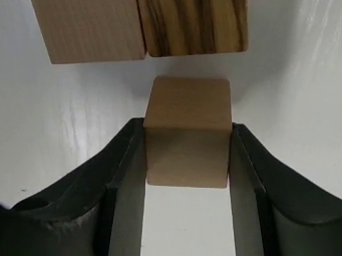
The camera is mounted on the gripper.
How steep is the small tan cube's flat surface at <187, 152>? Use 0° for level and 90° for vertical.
4 deg.
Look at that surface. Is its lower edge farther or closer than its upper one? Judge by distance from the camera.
Farther.
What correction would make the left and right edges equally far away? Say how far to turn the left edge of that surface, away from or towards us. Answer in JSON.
{"turn": "towards", "degrees": 5}
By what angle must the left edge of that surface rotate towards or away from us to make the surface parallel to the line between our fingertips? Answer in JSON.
{"turn": "towards", "degrees": 4}
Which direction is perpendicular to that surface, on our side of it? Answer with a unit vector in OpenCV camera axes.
x=-0.11, y=0.60, z=-0.79
